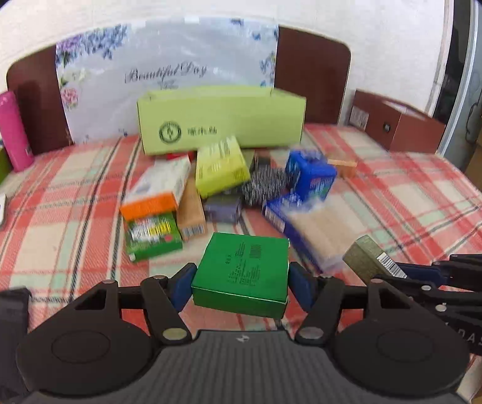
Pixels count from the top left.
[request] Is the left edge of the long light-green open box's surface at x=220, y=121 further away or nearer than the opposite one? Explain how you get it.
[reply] Normal (right, down, forward): (0.25, 0.58, -0.77)
Result: Nearer
